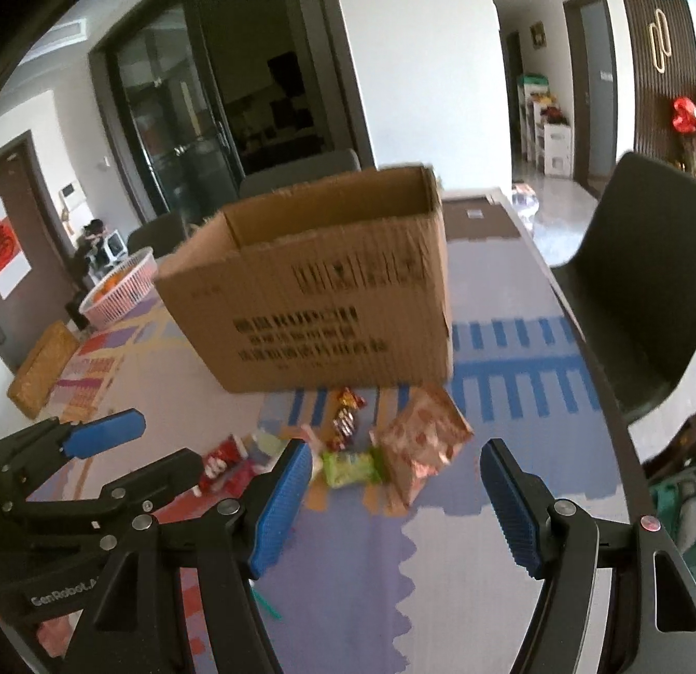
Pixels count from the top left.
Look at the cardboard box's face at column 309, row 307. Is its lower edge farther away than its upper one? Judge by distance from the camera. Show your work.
Normal (right, down, forward): [-0.16, 0.71, -0.69]
Result: Yes
